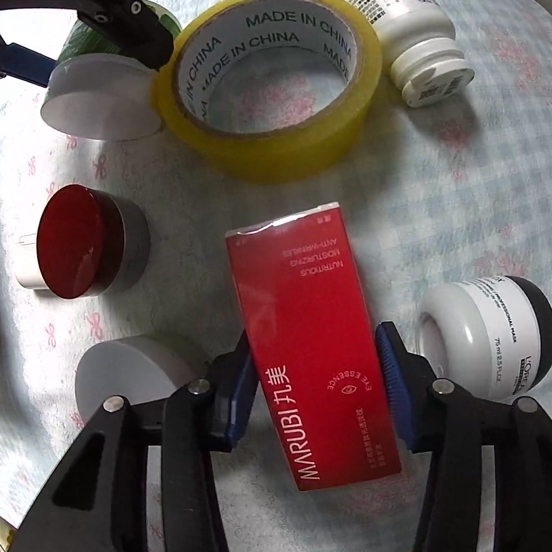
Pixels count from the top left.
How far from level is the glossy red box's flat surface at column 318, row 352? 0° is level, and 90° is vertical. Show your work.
Normal (right, down, forward): [-0.17, 0.00, -0.99]
Up: [-0.15, 0.05, -0.99]
Result: 3 deg.
